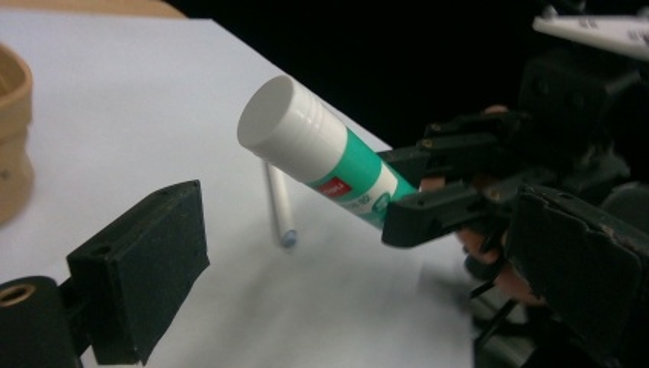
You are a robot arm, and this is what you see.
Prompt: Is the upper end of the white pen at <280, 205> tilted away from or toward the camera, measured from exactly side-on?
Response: away

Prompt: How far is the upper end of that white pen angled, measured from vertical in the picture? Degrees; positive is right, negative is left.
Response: -11

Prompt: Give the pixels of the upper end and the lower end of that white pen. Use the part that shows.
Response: <272, 162> and <288, 248>

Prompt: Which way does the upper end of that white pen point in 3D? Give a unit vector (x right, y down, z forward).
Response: x=-0.23, y=-0.69, z=0.69

